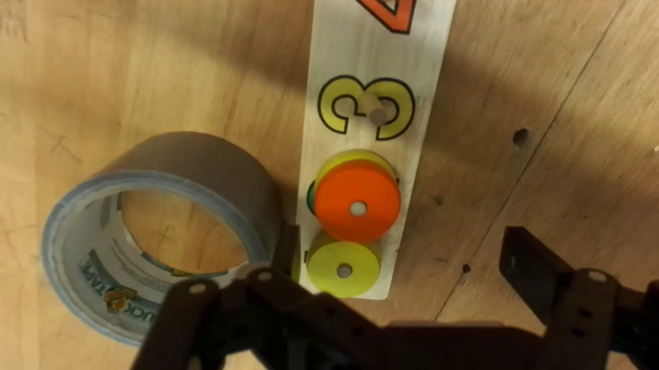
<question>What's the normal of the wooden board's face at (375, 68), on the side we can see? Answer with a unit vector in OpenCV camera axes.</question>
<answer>[0.03, 0.40, -0.92]</answer>
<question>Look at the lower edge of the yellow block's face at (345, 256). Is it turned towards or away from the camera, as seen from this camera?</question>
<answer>Away</answer>
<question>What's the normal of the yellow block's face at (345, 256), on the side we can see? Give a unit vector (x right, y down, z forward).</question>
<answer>[-0.03, 0.42, -0.91]</answer>
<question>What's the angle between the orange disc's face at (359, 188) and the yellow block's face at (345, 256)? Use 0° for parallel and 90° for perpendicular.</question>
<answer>2 deg</answer>
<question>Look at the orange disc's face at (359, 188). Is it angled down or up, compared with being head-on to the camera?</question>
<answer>Down</answer>
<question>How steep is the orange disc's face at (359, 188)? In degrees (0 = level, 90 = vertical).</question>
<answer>3 deg</answer>
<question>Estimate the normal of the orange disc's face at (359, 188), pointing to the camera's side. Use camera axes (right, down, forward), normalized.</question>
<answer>[-0.05, 0.40, -0.92]</answer>
